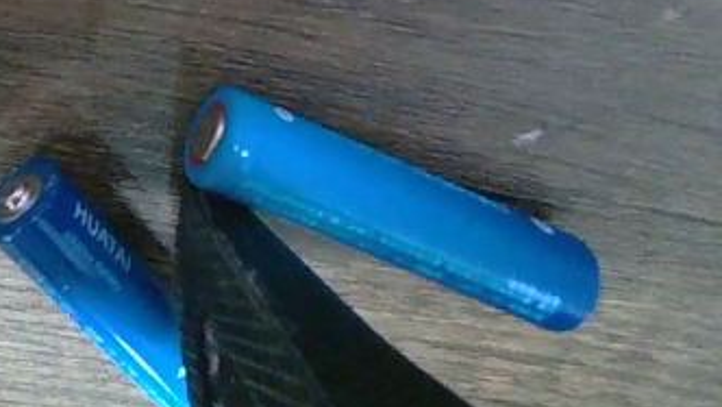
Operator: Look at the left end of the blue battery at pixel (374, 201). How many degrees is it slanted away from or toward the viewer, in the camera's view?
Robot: toward by 34°
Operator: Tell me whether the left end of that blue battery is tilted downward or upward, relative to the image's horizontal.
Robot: up
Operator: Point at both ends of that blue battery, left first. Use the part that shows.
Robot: (192, 122) and (598, 299)
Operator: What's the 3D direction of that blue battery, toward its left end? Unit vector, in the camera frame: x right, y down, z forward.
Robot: (-0.79, -0.32, -0.52)
